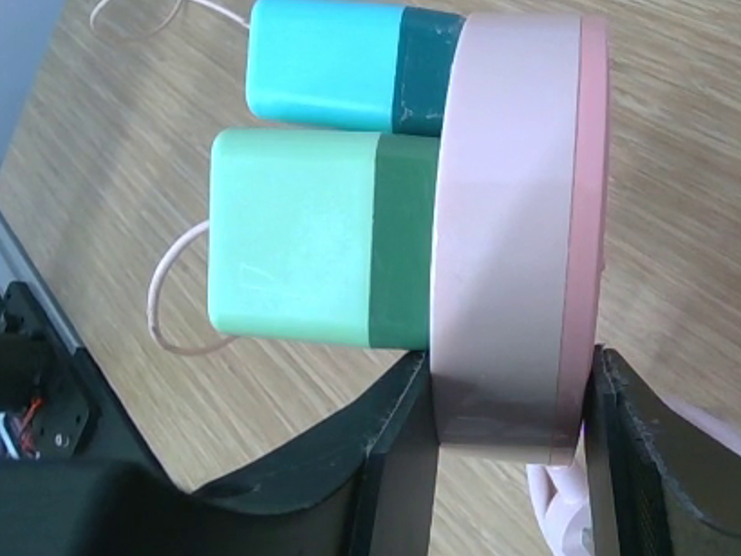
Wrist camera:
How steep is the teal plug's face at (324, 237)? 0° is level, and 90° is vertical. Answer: 31 degrees.
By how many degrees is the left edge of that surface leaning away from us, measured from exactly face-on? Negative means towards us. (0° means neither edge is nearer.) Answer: 22
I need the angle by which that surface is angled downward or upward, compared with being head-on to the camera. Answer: 1 degree downward.
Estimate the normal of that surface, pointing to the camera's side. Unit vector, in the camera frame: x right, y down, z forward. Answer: (-0.31, 0.07, -0.95)
